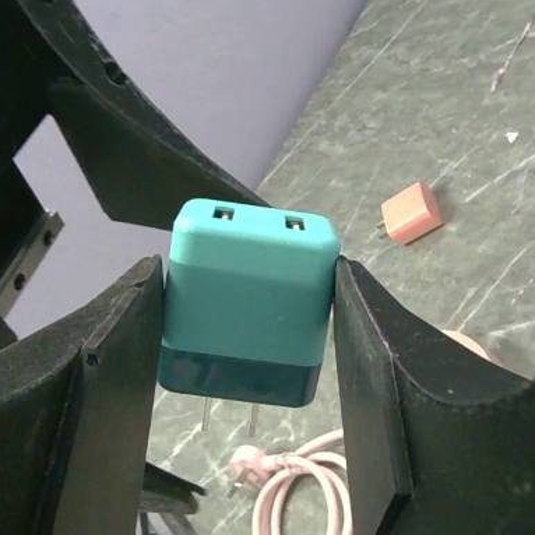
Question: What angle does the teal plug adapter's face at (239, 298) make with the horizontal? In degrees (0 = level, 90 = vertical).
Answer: 66 degrees

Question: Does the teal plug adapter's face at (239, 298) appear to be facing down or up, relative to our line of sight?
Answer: Down

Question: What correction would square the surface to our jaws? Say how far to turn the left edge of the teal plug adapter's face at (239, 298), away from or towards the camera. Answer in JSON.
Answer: {"turn": "away", "degrees": 2}

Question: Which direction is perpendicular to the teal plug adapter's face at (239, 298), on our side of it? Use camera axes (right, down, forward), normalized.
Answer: x=0.01, y=0.31, z=-0.95

